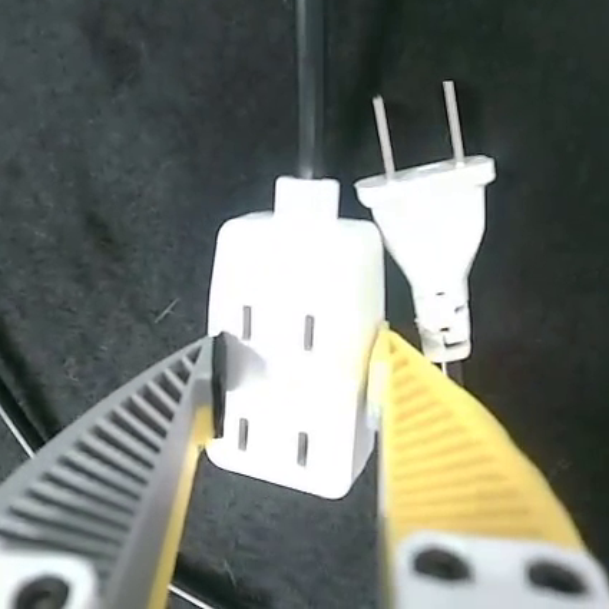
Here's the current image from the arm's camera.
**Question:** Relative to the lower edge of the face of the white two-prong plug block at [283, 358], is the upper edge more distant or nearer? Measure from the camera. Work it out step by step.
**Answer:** Normal (right, down, forward): [-0.18, 0.18, -0.97]
Result: nearer

